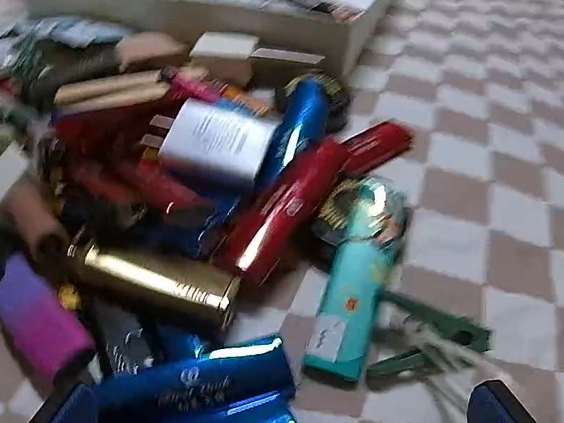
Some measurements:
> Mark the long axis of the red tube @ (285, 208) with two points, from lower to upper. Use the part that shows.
(231, 276) and (339, 142)
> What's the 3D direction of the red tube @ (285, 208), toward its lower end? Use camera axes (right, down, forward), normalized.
(-0.53, 0.66, -0.53)
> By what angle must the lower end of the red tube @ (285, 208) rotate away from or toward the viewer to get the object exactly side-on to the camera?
Turn it 34 degrees away from the viewer
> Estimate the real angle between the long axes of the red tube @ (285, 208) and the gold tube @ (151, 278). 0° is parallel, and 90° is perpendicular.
70 degrees
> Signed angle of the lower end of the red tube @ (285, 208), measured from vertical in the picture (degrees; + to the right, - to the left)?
-39
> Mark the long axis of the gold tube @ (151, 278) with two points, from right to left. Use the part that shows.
(237, 299) and (66, 256)
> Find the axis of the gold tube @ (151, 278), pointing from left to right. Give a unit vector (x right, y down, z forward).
(0.97, 0.21, -0.09)
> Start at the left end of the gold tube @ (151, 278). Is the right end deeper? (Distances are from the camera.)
No
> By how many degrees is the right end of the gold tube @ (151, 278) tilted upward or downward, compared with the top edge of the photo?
14 degrees downward
